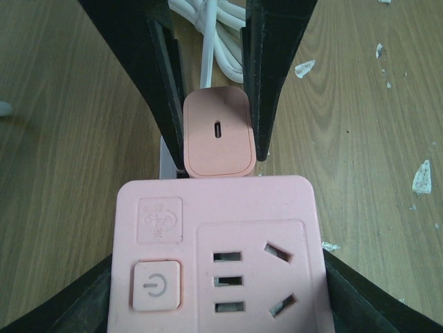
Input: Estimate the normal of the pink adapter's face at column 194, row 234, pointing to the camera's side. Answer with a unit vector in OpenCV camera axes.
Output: [0.03, -0.35, -0.94]
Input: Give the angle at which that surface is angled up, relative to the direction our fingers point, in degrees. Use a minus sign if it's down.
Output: 45
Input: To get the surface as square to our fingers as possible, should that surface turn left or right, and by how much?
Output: turn it left by 4 degrees
